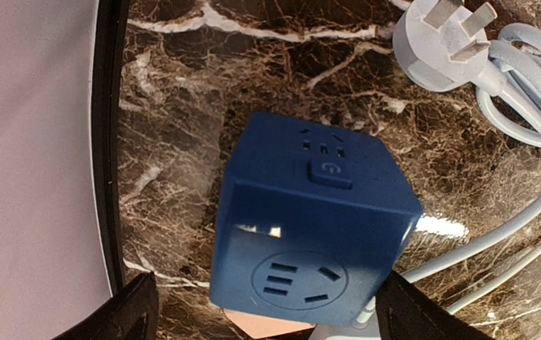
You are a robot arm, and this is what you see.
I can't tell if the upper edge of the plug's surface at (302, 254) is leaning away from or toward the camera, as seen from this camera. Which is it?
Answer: toward
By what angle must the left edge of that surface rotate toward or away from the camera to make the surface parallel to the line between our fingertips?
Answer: turn it 5 degrees toward the camera
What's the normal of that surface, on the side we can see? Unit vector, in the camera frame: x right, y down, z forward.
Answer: x=-0.07, y=0.45, z=-0.89
